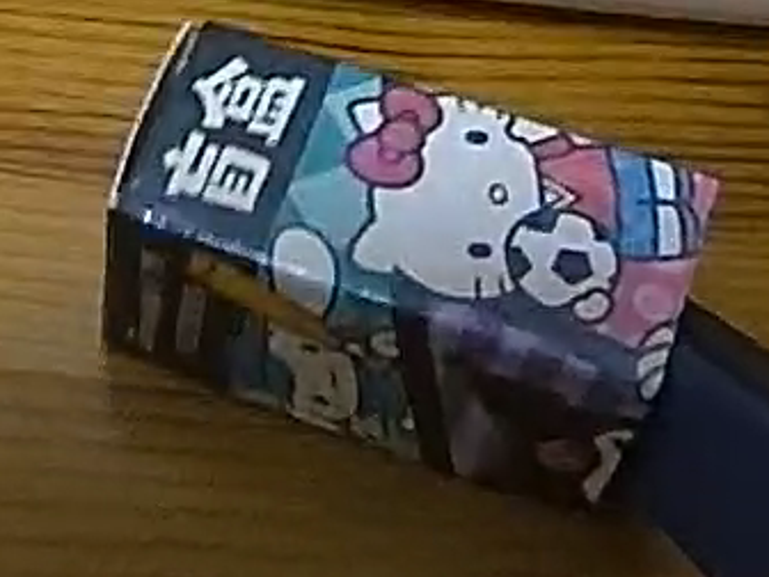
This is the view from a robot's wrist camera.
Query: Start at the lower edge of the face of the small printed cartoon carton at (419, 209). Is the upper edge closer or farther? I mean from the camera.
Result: Farther
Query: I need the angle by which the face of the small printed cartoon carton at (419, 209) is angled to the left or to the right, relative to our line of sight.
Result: 2 deg to the right
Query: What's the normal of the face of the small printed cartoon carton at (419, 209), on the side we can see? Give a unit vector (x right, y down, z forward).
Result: (0.02, -0.38, -0.93)
